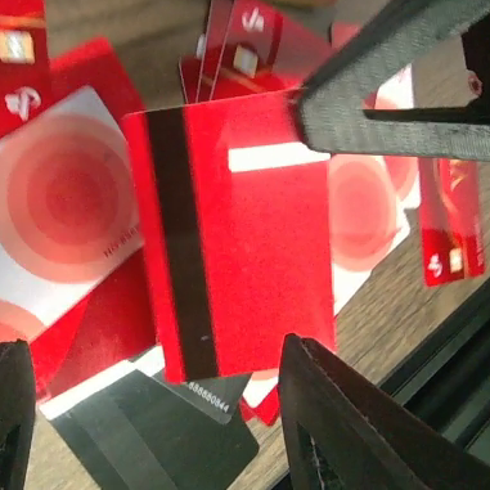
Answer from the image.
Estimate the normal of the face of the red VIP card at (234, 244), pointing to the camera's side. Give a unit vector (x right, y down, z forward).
(0.15, 0.36, -0.92)
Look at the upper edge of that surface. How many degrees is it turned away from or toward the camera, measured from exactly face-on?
21 deg toward.
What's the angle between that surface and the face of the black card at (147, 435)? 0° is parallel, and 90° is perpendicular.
32 deg.
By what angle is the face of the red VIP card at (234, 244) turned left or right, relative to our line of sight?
8 deg right.
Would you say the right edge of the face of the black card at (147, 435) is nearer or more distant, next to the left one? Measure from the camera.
More distant.
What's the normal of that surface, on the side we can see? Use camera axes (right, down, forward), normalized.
(0.60, 0.06, -0.80)
